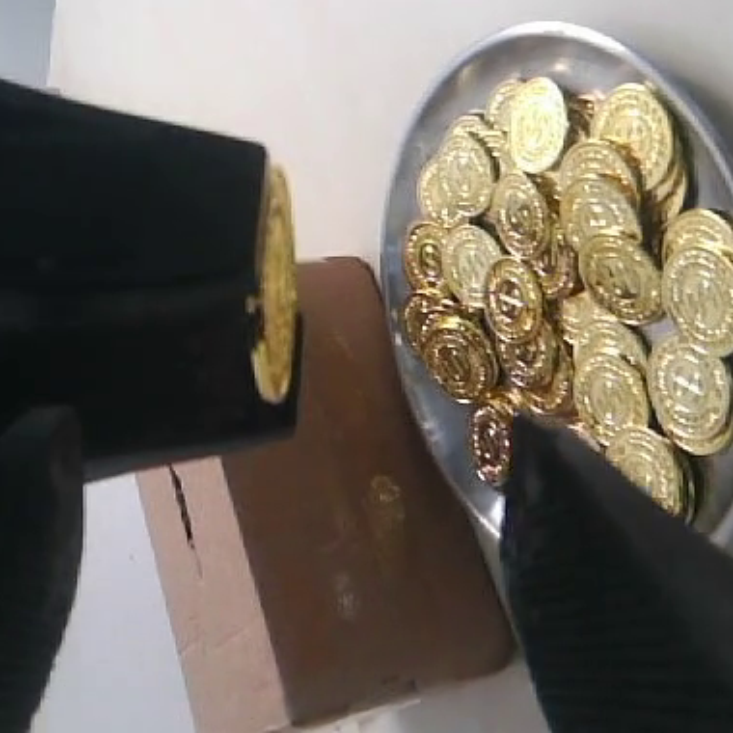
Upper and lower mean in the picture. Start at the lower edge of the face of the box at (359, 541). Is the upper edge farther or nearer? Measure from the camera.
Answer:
Farther.
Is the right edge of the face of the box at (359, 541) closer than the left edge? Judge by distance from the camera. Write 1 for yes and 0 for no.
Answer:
0
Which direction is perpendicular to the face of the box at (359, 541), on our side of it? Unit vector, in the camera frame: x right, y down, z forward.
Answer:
[0.40, -0.42, -0.81]
